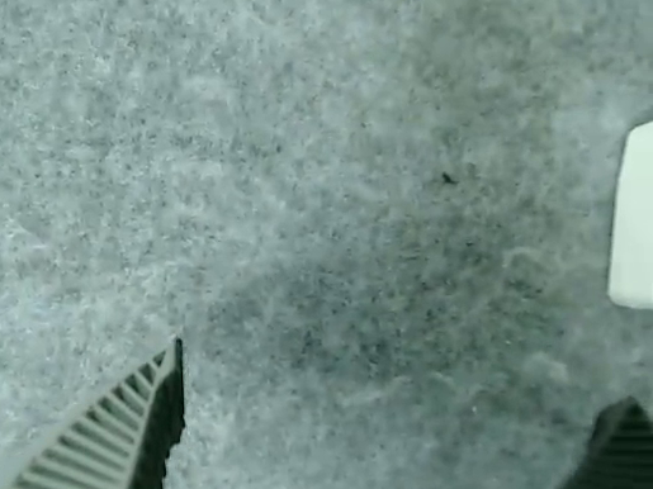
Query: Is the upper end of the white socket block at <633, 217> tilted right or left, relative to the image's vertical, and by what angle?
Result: 3 deg right
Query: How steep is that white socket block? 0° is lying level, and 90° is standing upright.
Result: 5 deg
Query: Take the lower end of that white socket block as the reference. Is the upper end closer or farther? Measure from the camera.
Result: farther
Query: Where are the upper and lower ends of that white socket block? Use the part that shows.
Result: <638, 124> and <628, 307>
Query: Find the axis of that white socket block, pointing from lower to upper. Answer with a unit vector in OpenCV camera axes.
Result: [0.09, -0.99, 0.13]
